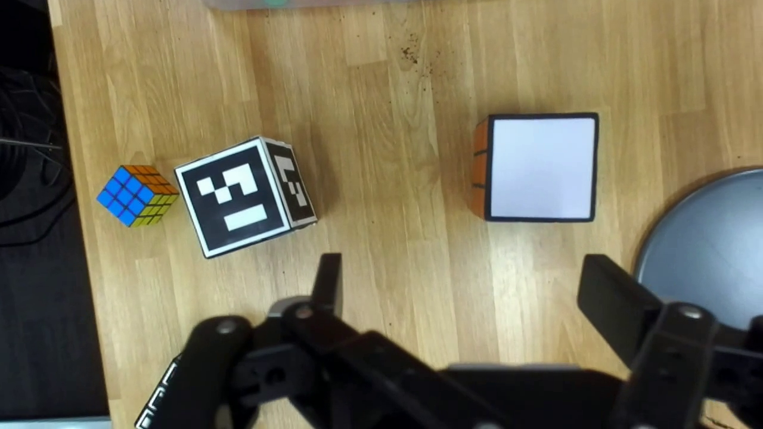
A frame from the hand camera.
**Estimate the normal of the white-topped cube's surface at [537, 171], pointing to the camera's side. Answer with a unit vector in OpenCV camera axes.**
x=-0.14, y=0.15, z=-0.98

